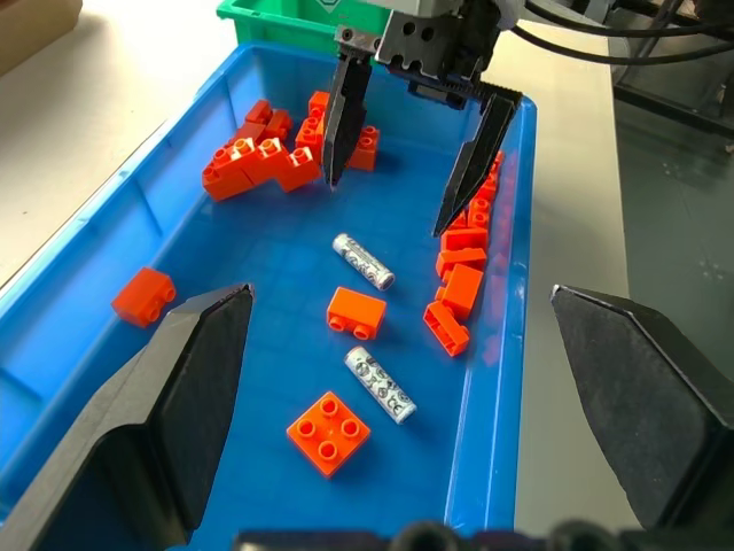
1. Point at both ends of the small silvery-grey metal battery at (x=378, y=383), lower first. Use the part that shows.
(x=407, y=416) and (x=350, y=351)
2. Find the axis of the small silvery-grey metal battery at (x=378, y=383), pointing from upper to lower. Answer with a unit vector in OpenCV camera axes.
x=0.63, y=0.64, z=-0.43
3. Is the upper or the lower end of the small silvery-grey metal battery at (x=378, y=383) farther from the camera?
upper
